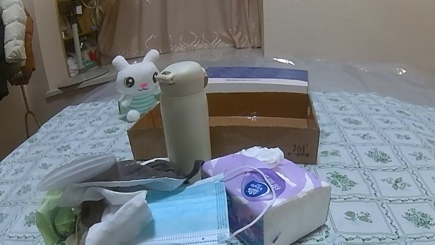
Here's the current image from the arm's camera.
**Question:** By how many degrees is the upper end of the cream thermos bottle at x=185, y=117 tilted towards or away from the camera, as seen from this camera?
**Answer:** 19° towards

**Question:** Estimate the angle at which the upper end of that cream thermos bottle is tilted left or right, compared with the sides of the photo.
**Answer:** 4° left

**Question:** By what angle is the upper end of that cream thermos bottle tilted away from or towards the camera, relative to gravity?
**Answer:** 2° away

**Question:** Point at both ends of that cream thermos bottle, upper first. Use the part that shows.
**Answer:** x=182, y=61 and x=190, y=172

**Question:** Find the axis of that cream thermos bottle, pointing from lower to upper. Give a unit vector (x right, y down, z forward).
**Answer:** [-0.02, -0.94, -0.33]

